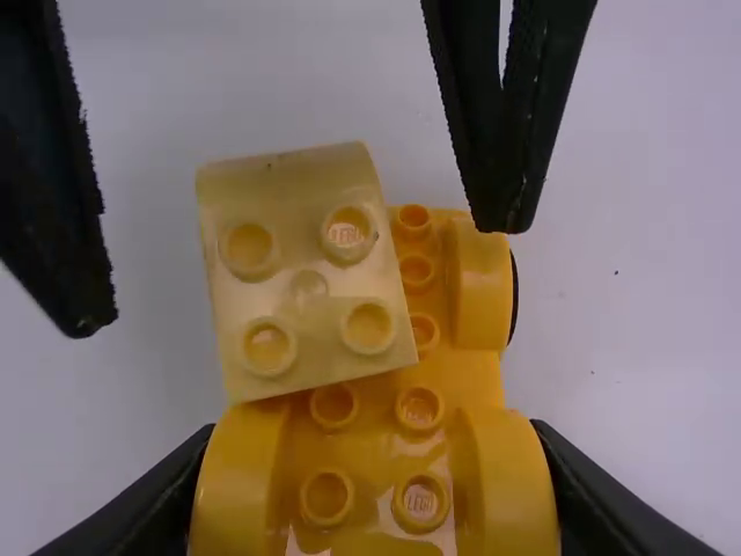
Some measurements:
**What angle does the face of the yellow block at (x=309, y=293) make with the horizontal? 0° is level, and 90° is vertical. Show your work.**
Normal (right, down, forward): x=0.03, y=-0.18, z=-0.98
Up: x=0.08, y=-0.57, z=-0.82
Result: 25°

